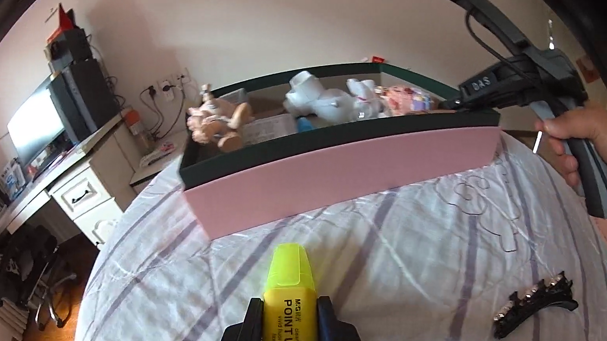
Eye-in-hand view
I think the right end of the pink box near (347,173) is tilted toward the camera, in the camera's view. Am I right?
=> No
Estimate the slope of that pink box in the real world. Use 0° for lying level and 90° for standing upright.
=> 2 degrees
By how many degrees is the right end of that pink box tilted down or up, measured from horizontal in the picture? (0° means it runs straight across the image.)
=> 14 degrees up
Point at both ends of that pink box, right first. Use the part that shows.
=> (503,143) and (192,221)
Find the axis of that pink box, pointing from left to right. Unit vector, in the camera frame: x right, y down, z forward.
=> [0.95, -0.27, 0.14]
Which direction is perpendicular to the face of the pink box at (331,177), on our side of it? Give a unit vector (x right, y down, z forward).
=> [0.27, 0.50, -0.82]
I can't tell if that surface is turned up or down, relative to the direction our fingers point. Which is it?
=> Down
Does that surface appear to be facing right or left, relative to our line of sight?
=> Right
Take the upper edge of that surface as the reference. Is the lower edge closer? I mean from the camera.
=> No
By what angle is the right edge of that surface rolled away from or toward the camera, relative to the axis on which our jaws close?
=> 12 degrees away from the camera
